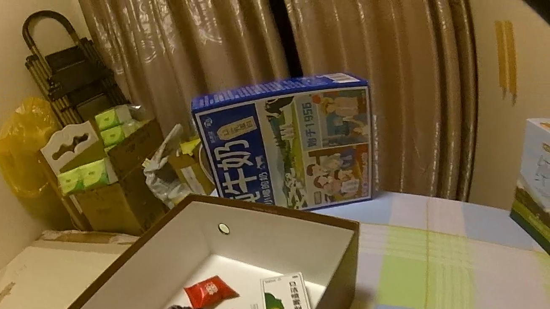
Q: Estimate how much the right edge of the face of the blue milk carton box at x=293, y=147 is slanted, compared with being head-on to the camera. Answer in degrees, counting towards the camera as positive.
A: -15
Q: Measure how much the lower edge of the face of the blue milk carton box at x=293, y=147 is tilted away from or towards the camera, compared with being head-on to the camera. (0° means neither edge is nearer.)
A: 21 degrees away
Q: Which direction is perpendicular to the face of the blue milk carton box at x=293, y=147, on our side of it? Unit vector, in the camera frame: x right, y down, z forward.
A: x=0.19, y=0.36, z=-0.91
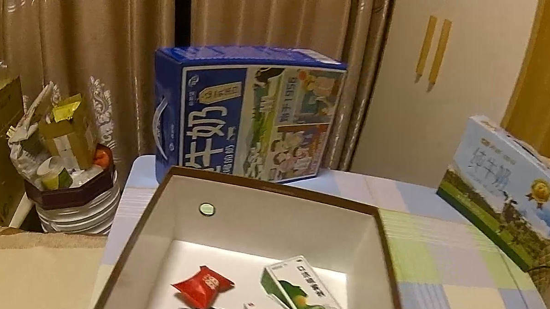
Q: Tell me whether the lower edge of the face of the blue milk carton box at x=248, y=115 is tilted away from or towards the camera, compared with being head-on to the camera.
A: away
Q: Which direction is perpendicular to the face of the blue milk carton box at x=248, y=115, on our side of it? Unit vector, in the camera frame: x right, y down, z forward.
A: x=0.55, y=0.49, z=-0.68
